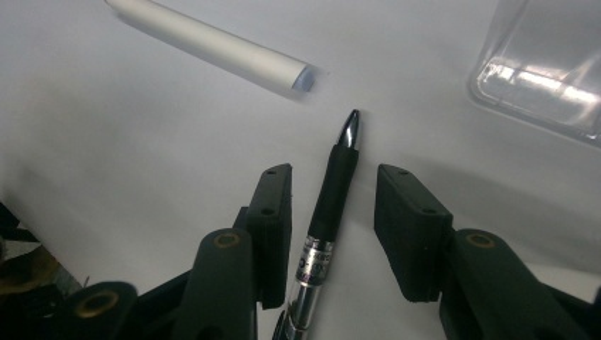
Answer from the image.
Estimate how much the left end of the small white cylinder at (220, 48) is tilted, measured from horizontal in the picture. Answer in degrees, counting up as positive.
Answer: 22
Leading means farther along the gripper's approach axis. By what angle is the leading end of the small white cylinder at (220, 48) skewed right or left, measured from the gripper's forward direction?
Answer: 57° left.
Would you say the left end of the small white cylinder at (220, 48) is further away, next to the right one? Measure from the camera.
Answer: Yes.
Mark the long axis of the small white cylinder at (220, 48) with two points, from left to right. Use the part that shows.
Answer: (106, 4) and (311, 84)
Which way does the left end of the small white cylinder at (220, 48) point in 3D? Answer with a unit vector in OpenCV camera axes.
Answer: [-0.80, -0.44, 0.41]
